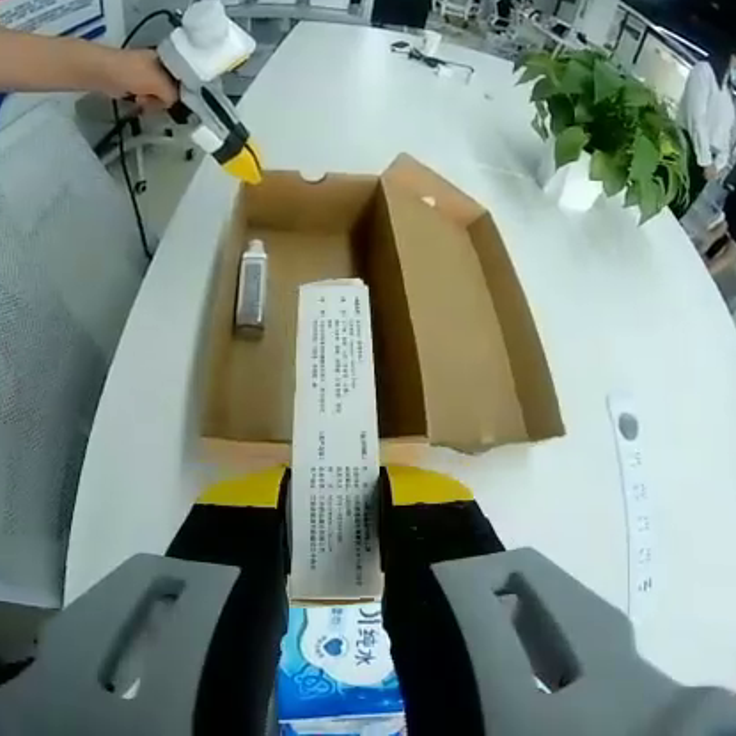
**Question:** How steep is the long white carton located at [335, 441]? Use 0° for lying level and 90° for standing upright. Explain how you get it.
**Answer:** Ends: upper [334, 279]; lower [335, 601]
Axis, lower to upper (right, down, forward): x=-0.05, y=-0.86, z=0.50
Up: x=0.19, y=-0.44, z=-0.88
Result: 4°

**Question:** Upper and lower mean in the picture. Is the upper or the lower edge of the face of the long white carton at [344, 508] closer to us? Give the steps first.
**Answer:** Normal (right, down, forward): x=0.07, y=-0.53, z=-0.85
Result: Lower

